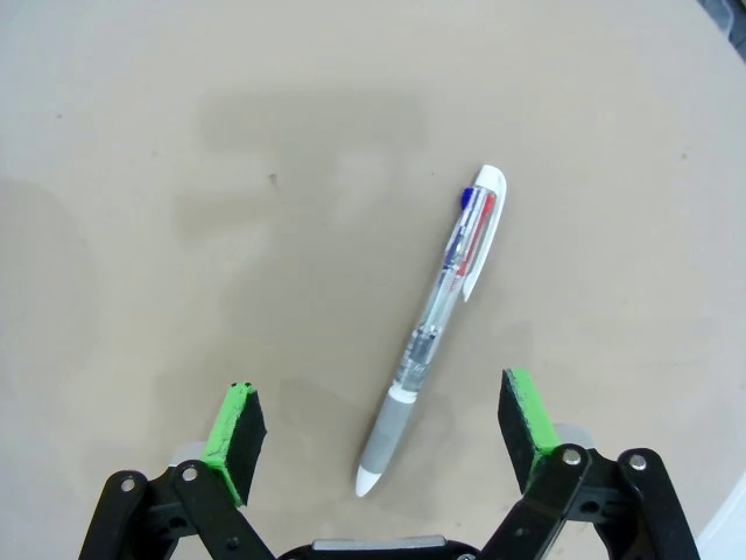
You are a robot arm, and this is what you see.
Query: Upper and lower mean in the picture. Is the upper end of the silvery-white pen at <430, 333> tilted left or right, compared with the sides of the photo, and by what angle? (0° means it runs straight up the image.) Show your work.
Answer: Ends: upper <498, 168>; lower <355, 494>
Result: right by 24°
